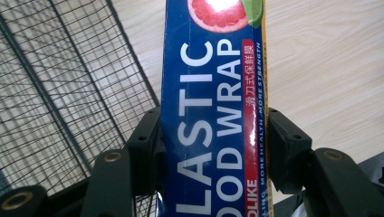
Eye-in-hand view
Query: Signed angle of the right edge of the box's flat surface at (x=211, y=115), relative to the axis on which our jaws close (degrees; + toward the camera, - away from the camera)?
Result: 8
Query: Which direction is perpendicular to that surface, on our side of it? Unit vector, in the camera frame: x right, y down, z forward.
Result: [-0.14, -0.13, -0.98]
